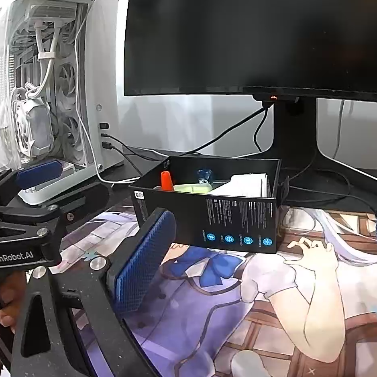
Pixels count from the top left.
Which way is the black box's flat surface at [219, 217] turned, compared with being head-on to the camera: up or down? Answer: down
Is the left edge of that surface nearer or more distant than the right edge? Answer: more distant
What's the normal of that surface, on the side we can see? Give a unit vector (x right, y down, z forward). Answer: (-0.38, 0.43, -0.82)
